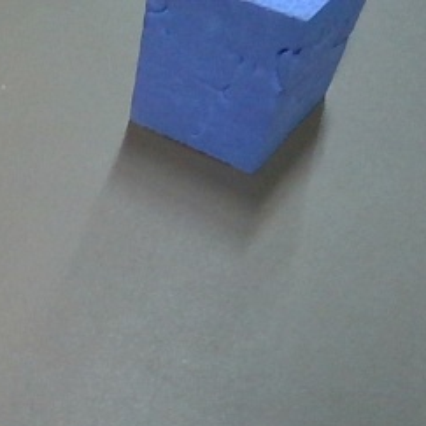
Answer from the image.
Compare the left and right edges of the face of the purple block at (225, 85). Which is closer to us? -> The right edge
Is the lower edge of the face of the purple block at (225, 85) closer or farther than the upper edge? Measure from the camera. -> Farther
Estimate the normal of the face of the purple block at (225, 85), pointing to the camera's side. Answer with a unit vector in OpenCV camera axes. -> x=-0.47, y=0.55, z=-0.69
